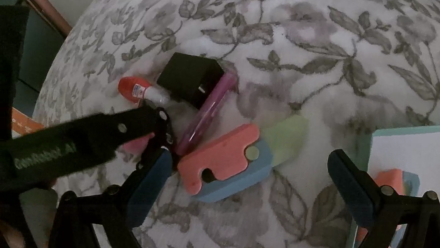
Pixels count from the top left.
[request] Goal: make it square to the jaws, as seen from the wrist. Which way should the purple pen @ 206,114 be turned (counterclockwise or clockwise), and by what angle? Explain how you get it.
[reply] Ends: upper 233,72; lower 179,156
Axis, lower to upper (right, down, forward): x=0.54, y=-0.84, z=0.02
Fingers: x=0.14, y=-0.40, z=0.90
Result: Turn it 35° counterclockwise.
